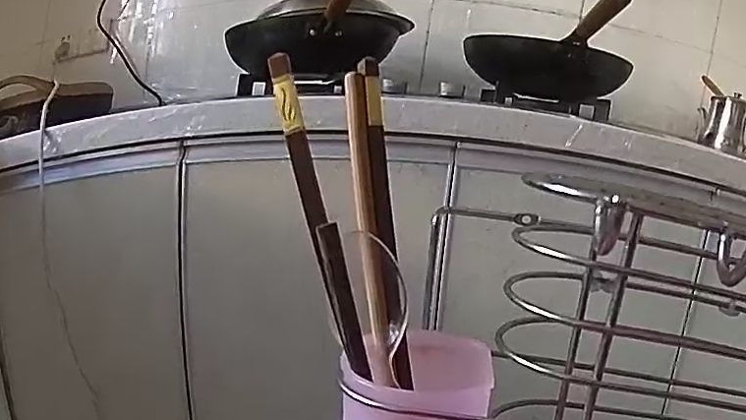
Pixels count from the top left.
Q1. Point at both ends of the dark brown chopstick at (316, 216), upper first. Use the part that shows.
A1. (276, 54) and (365, 380)

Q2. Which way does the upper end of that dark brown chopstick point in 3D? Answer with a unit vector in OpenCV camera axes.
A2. x=-0.27, y=-0.96, z=0.07

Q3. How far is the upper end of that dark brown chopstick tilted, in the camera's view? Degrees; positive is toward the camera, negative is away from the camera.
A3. -5

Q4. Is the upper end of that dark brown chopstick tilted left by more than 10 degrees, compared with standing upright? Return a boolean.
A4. true

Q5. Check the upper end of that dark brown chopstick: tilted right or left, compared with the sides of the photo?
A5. left

